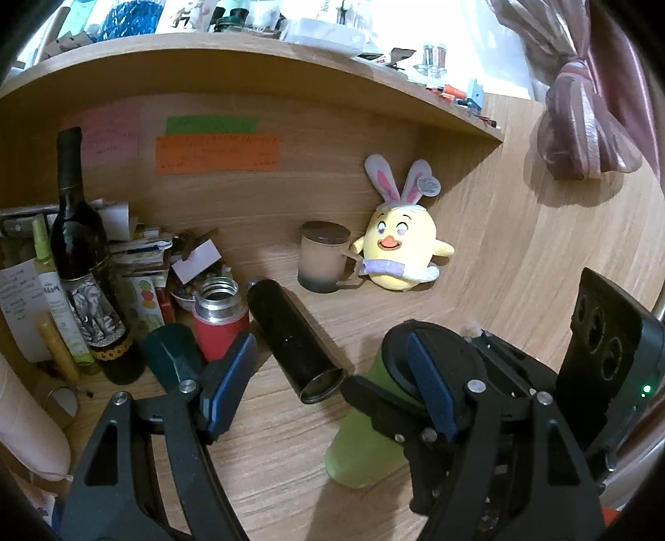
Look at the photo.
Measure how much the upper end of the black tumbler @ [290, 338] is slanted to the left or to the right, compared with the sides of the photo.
32 deg to the left
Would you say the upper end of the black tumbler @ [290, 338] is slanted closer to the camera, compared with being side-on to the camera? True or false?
false
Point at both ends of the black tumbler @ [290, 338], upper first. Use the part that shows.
[255, 278] and [327, 396]
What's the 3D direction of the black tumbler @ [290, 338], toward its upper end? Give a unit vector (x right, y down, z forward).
(-0.52, -0.51, 0.69)
